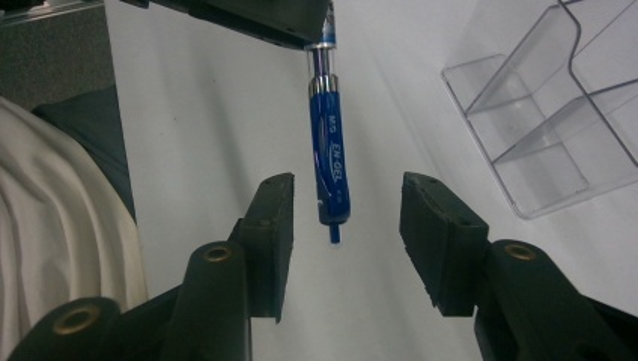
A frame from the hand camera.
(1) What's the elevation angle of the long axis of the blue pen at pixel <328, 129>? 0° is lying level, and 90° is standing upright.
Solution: 30°
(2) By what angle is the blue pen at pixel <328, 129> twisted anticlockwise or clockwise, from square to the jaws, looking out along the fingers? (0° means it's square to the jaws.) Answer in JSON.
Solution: {"direction": "anticlockwise", "degrees": 5}
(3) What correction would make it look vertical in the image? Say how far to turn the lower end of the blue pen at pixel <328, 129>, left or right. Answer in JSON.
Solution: {"turn": "left", "degrees": 5}
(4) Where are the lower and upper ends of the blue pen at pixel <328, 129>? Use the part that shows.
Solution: <338, 244> and <318, 3>
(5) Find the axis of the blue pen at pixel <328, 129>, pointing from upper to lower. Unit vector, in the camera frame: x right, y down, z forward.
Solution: (0.09, 0.98, 0.18)
